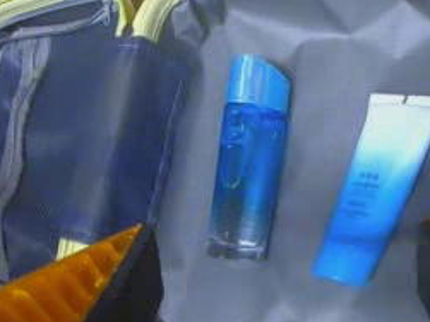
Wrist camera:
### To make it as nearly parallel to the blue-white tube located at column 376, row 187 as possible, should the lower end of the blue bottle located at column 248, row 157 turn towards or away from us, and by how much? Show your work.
Ends: lower column 235, row 258; upper column 262, row 56
Axis, upper to lower (right, down, forward): x=-0.13, y=0.99, z=-0.06
Other ends: lower column 339, row 282; upper column 408, row 89
Other axis, upper to lower: x=-0.36, y=0.93, z=-0.09
Result: turn it 2 deg towards us

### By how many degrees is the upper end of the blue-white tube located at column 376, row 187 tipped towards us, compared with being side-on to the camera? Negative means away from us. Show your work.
Ends: upper column 408, row 89; lower column 339, row 282
Axis, lower to upper (right, down, forward): x=0.36, y=-0.93, z=0.09
Result: -8

